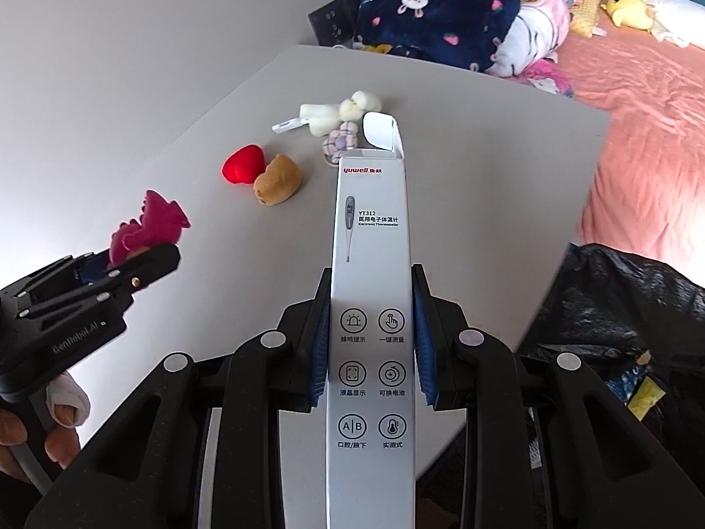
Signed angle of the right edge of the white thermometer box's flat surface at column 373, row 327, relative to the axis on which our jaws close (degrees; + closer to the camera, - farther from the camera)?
1
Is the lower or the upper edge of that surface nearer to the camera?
lower
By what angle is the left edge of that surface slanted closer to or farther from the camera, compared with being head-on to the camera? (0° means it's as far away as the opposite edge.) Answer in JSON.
{"direction": "farther", "degrees": 1}
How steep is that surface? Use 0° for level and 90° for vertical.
15°
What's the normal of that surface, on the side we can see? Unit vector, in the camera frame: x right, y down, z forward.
x=-0.07, y=-0.34, z=-0.94
